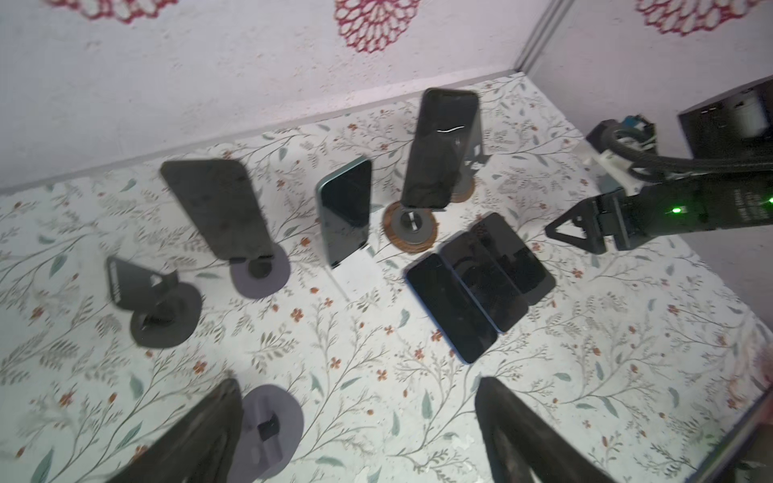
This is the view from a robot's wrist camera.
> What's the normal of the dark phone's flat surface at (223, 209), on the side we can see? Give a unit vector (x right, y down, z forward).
(0.18, 0.82, -0.54)
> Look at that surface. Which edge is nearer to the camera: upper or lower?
Upper
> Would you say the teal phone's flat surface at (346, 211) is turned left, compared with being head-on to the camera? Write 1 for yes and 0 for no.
0
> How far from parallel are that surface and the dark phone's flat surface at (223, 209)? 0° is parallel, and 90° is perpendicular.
31°
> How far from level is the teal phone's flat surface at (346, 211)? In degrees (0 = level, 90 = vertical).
80°
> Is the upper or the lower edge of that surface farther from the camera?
Lower
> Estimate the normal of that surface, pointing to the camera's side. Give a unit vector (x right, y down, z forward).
(0.67, 0.64, -0.38)
